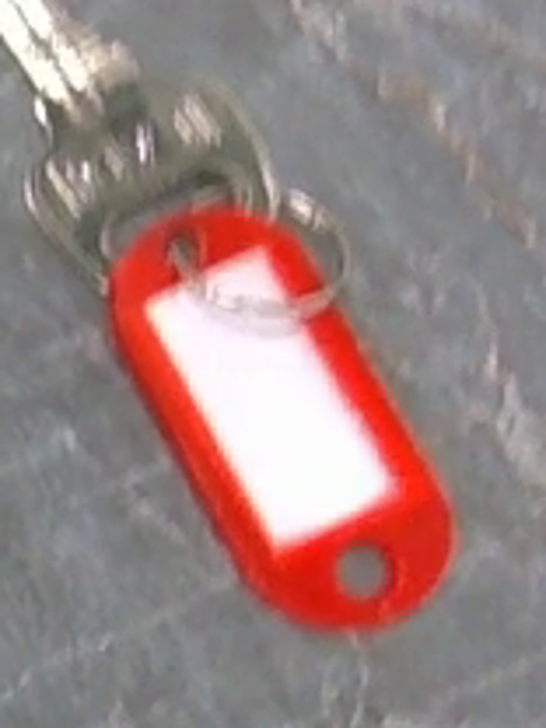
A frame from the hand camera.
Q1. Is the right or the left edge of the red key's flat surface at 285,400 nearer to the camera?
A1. left

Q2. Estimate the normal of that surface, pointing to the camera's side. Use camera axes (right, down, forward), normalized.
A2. [0.42, -0.19, -0.89]

